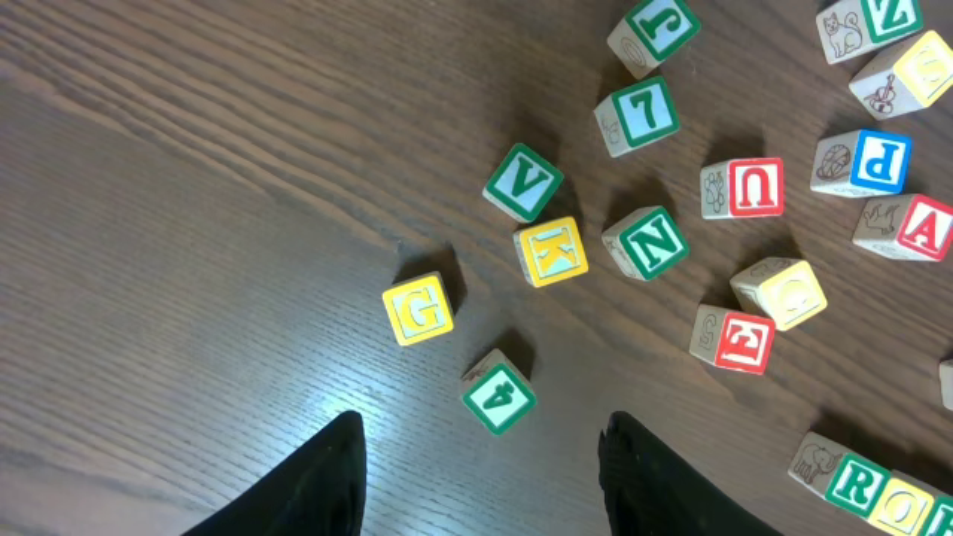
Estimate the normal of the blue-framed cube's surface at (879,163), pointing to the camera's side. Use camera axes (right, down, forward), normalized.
(0.02, 0.08, -1.00)
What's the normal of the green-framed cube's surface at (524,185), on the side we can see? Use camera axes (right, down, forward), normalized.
(0.04, 0.05, -1.00)
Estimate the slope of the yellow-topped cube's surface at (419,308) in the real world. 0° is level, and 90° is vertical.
0°
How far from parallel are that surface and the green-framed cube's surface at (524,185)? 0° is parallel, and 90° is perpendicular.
1°
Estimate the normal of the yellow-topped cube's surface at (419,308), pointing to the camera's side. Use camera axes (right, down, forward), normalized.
(0.03, 0.06, -1.00)
